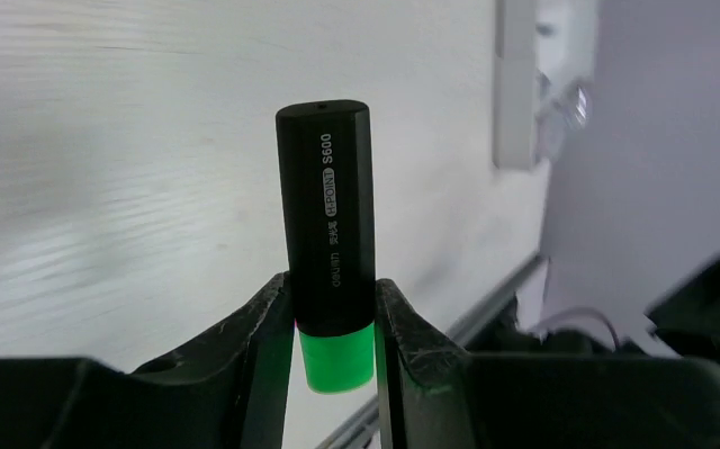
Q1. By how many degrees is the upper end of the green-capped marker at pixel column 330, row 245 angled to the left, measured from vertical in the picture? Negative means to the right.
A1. 3

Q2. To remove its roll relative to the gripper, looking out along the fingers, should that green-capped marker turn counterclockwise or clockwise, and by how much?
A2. Turn it 1° CW.

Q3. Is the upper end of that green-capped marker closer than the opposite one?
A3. Yes.

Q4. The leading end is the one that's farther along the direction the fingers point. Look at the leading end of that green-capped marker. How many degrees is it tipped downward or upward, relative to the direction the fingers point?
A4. 61° up.

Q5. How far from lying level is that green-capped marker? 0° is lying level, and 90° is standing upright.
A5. 1°.

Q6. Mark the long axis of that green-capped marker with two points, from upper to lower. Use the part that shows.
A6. column 324, row 101 and column 337, row 392

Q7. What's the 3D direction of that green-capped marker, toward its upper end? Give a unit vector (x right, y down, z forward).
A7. x=-0.02, y=-0.94, z=-0.35

